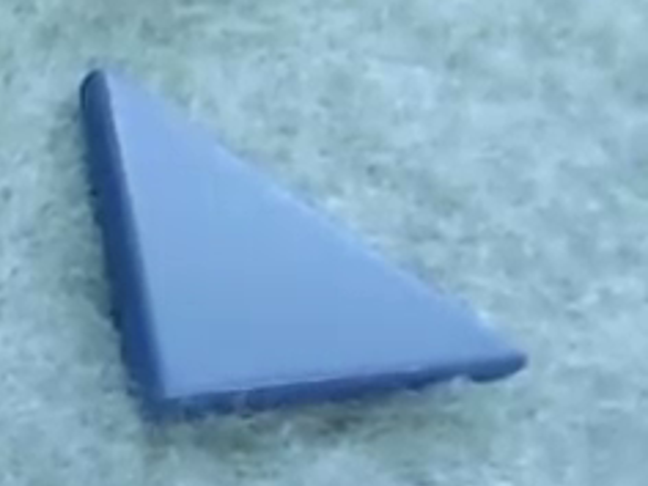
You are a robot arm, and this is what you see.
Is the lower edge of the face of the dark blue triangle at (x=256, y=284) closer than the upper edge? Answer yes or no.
Yes.
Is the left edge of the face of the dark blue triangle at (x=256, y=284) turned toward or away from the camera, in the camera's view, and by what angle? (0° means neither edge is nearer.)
Toward the camera by 22 degrees.
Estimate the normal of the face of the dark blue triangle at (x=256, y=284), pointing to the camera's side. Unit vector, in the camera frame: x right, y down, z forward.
(0.38, -0.39, -0.84)
